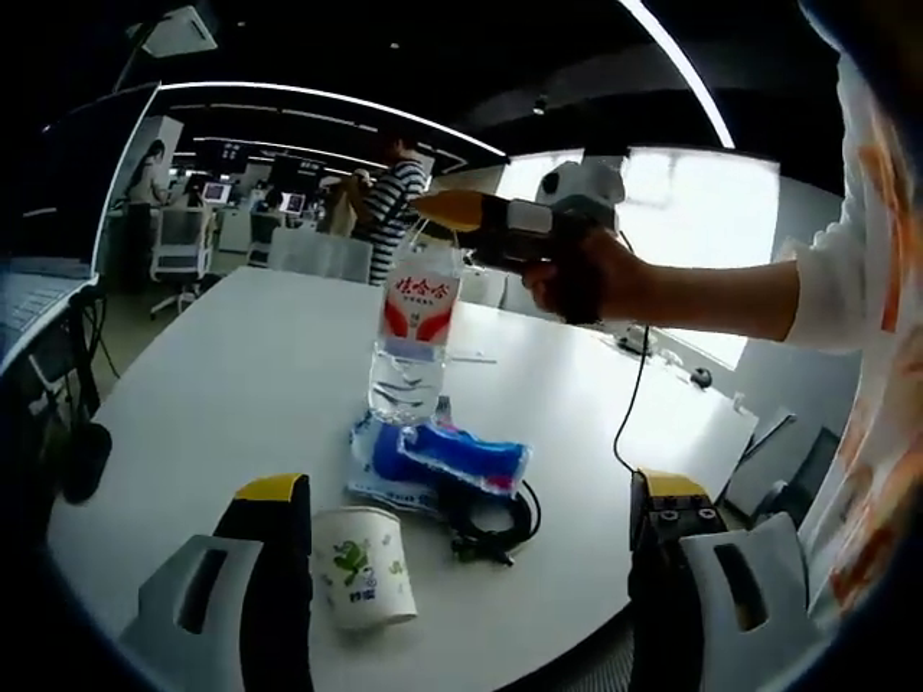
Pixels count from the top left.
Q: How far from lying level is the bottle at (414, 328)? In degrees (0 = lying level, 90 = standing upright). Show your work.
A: Ends: lower (399, 425); upper (433, 232)
Axis, upper to lower (right, down, forward): x=-0.19, y=0.98, z=0.10
Up: x=0.28, y=-0.91, z=-0.32
Result: 76 degrees.
